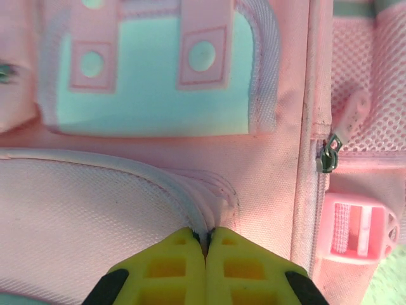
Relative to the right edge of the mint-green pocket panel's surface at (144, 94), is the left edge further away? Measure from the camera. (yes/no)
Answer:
Yes
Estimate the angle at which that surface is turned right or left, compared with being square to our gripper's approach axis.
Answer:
Left by 11 deg
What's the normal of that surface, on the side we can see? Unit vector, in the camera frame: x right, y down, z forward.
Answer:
(-0.20, 0.02, -0.98)
